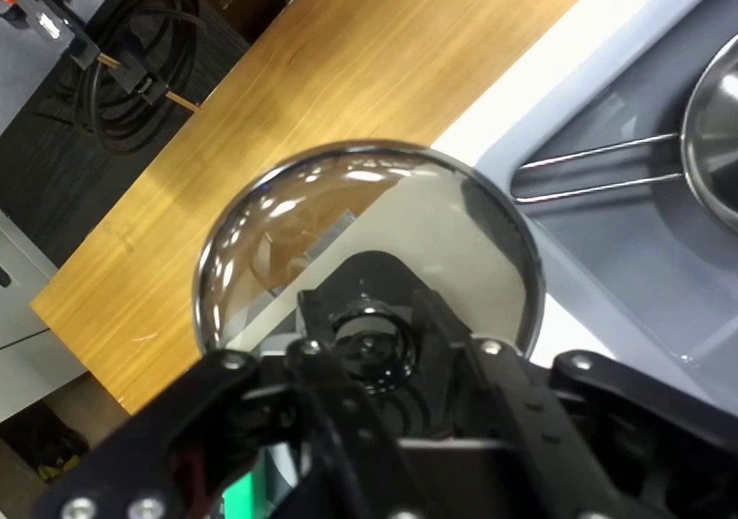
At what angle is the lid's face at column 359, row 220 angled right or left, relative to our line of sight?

3 degrees right.

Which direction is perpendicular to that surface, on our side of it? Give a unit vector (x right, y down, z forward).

[0.08, 0.10, -0.99]

